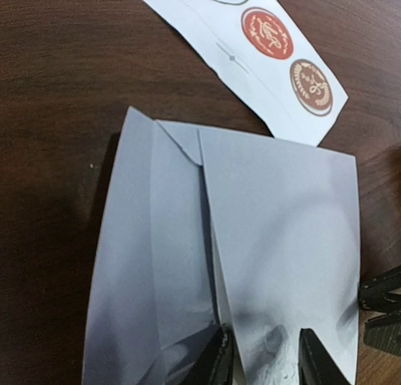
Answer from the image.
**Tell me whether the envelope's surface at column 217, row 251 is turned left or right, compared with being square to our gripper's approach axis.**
right

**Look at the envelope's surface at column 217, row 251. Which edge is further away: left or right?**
right

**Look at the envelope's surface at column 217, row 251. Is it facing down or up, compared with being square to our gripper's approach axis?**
up

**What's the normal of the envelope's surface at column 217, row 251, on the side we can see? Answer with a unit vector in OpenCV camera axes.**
(0.36, -0.11, -0.92)

